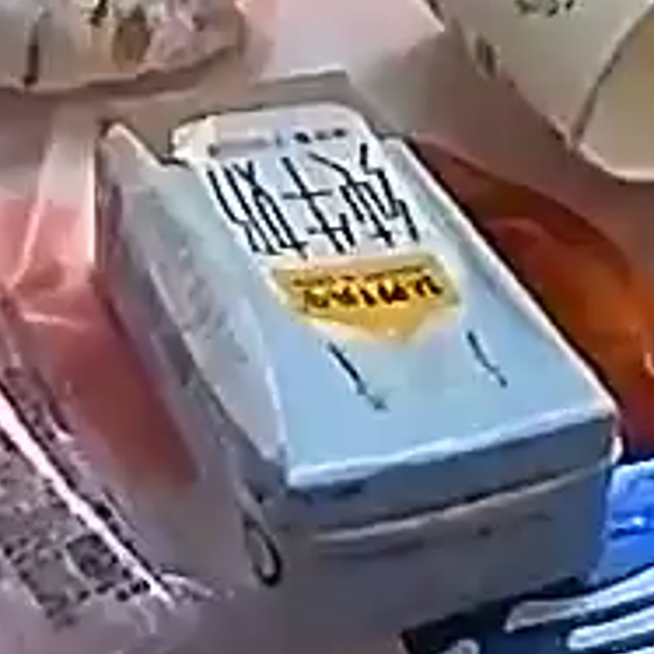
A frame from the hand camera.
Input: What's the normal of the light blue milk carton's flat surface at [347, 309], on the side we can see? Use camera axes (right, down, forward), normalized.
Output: [0.05, -0.83, -0.55]
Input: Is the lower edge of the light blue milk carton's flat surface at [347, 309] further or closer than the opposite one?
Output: closer
